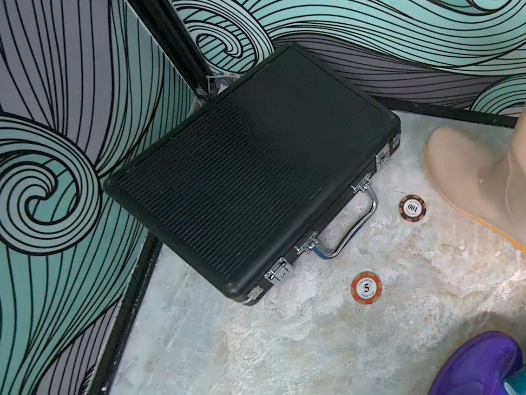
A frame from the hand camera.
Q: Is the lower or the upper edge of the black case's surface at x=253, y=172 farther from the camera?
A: upper
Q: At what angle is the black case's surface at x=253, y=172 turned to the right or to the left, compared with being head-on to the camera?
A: left by 23°
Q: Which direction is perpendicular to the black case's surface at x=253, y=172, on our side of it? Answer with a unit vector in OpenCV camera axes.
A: [-0.33, -0.44, -0.84]
